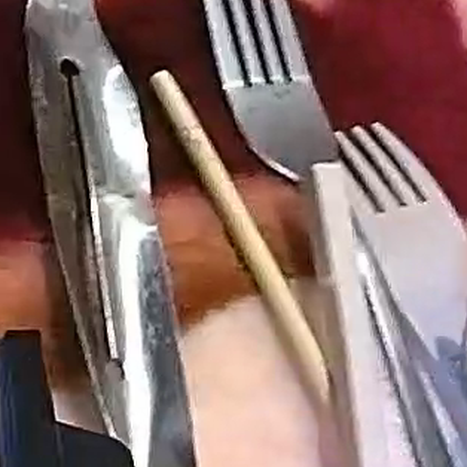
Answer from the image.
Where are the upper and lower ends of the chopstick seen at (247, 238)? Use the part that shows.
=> (157, 72) and (332, 406)
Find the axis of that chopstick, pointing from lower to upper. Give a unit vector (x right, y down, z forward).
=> (-0.47, -0.88, 0.06)
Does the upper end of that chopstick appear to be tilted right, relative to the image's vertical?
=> Nope
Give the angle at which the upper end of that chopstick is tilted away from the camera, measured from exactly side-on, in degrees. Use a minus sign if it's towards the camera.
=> 3
